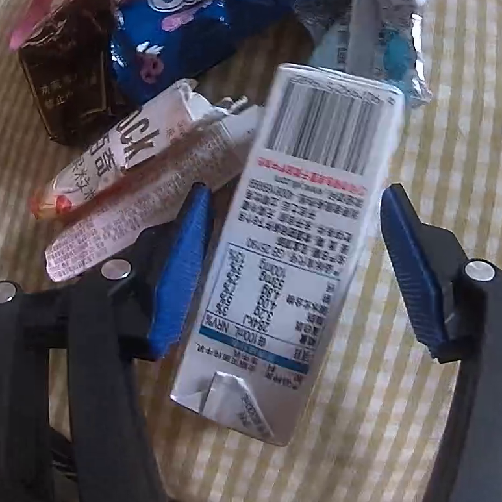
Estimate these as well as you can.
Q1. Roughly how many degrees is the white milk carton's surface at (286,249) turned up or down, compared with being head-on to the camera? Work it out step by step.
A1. Normal (right, down, forward): [-0.26, 0.02, -0.96]
Result: down by 1°

